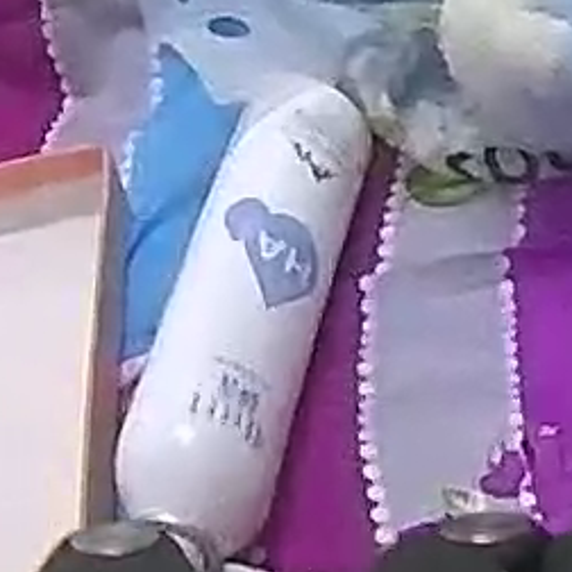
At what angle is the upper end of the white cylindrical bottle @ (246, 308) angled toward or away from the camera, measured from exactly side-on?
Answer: Away from the camera by 41 degrees
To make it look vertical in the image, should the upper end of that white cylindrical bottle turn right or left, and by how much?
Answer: Turn it left by 18 degrees
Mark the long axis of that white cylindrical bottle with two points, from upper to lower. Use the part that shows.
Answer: (326, 85) and (179, 535)
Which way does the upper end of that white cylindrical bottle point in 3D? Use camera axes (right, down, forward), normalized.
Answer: [0.26, -0.70, 0.66]
